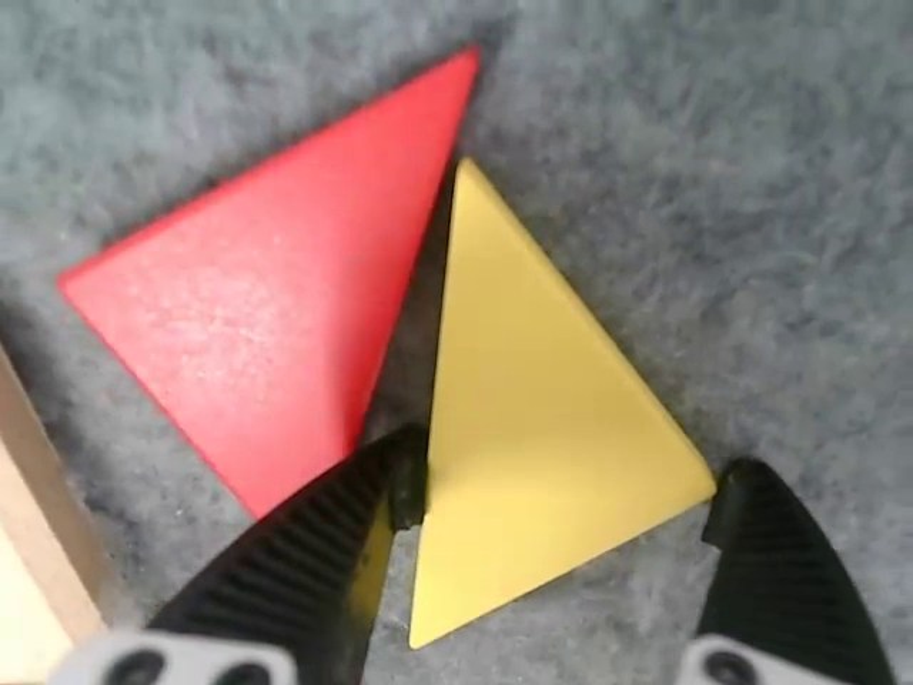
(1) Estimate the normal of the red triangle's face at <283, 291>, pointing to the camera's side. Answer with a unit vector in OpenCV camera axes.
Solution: [-0.05, 0.46, -0.89]
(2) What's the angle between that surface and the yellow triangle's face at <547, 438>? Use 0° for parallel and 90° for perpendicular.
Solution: 2°.
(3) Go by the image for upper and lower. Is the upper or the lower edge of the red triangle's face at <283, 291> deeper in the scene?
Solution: Lower.
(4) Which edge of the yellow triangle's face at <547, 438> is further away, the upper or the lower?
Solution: Lower.
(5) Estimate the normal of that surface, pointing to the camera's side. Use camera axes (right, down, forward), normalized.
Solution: [-0.09, 0.46, -0.88]
